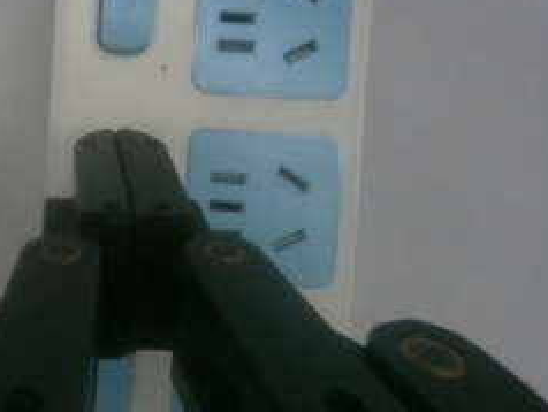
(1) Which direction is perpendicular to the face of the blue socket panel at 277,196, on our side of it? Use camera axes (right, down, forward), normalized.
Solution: [0.33, 0.15, -0.93]
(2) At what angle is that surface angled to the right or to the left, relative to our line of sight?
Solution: 20 degrees right
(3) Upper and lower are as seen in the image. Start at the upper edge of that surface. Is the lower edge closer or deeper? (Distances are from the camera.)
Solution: deeper
